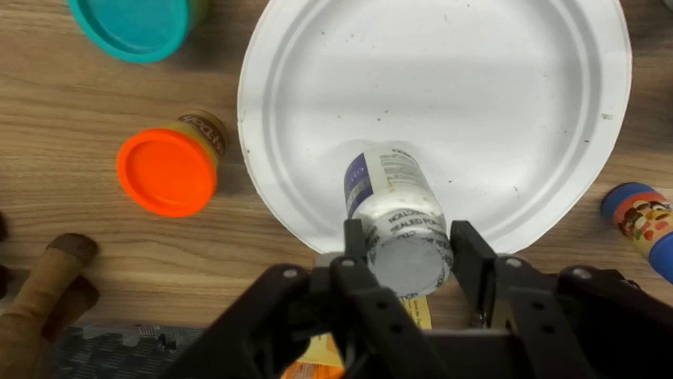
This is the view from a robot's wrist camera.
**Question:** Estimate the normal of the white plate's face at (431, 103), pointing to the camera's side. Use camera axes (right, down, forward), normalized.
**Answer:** [-0.04, 0.51, -0.86]

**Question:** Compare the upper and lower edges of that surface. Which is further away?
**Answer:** The lower edge.

